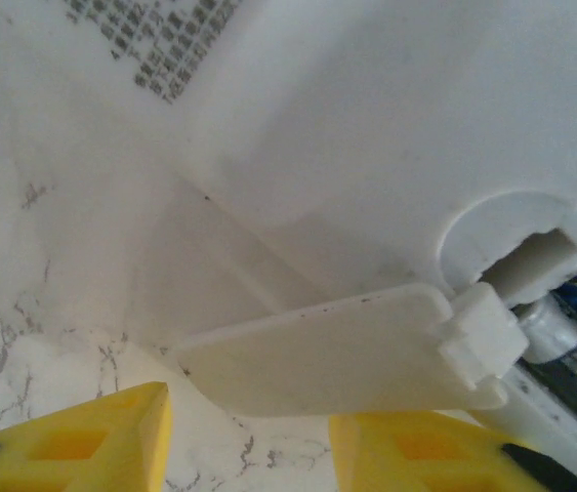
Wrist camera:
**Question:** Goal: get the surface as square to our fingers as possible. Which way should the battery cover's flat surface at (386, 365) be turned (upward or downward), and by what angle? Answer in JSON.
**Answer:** {"turn": "up", "degrees": 11}

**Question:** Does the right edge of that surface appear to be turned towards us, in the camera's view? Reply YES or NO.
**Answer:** YES

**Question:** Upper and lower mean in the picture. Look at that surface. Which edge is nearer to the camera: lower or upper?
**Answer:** upper

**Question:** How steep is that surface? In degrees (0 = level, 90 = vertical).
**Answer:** 14°

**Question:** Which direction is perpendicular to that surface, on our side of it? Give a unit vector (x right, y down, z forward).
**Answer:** [-0.25, 0.55, -0.80]

